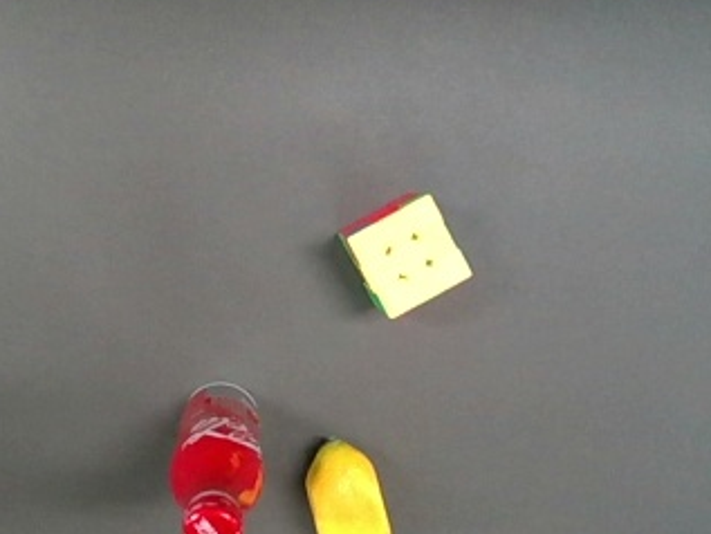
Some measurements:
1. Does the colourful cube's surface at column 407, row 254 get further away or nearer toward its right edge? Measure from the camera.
Further away
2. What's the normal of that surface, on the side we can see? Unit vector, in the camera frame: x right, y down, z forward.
x=0.11, y=0.11, z=-0.99
